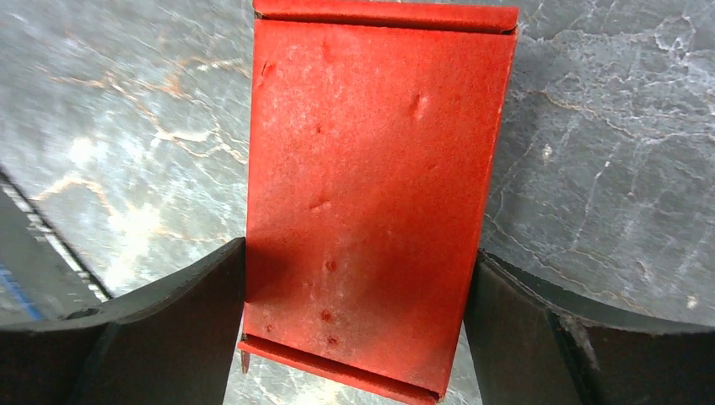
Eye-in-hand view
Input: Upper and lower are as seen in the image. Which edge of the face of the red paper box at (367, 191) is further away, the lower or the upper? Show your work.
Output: Normal (right, down, forward): (-0.26, 0.20, -0.94)
Result: lower
